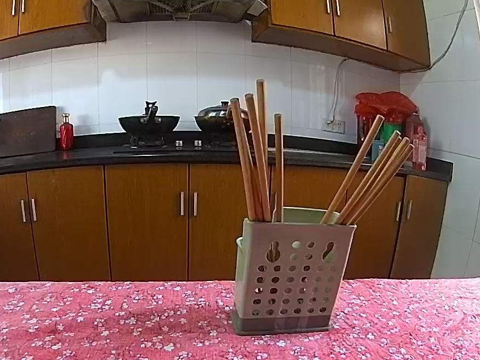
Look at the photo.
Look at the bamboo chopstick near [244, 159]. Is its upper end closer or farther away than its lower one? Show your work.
Ends: upper [234, 98]; lower [252, 221]
Axis, lower to upper (right, down, forward): [-0.11, -0.79, -0.60]
Result: Closer

